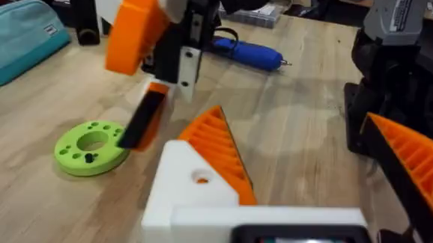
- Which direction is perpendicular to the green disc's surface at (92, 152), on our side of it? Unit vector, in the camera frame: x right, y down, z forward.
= x=0.04, y=-0.76, z=-0.65
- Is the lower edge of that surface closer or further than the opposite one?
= closer
